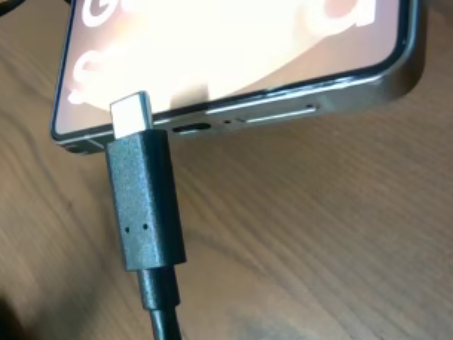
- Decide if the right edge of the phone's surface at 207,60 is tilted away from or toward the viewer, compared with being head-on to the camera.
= toward the viewer
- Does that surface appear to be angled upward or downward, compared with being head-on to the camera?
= upward
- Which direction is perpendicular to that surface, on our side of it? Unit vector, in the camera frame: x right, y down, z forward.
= [-0.49, -0.35, -0.80]
